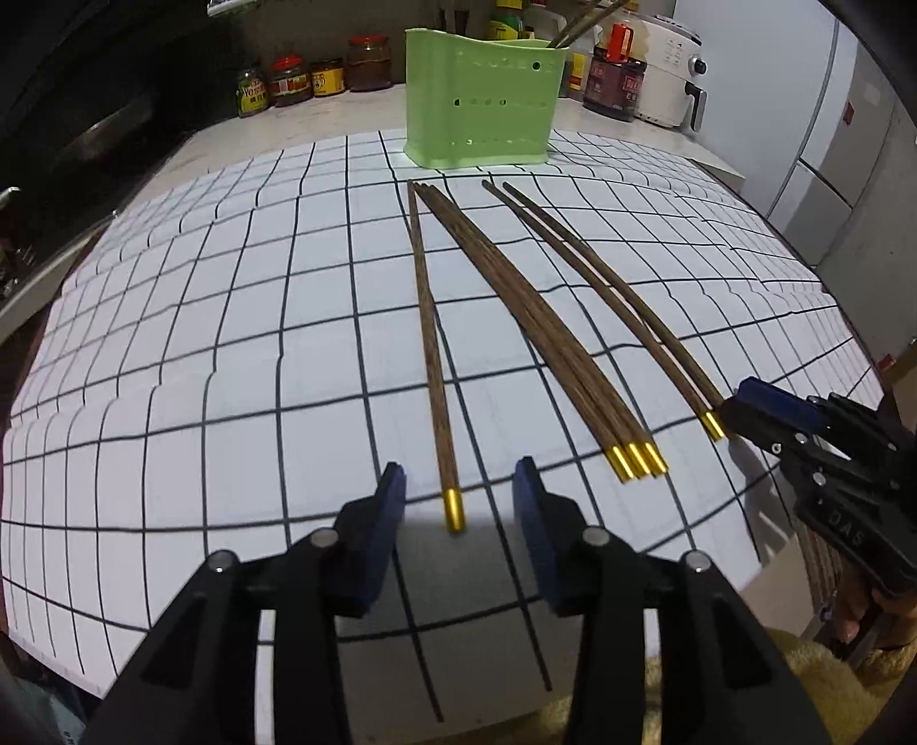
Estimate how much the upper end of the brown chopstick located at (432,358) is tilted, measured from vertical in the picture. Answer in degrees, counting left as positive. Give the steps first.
Ends: upper (410,183); lower (458,533)
Result: 8
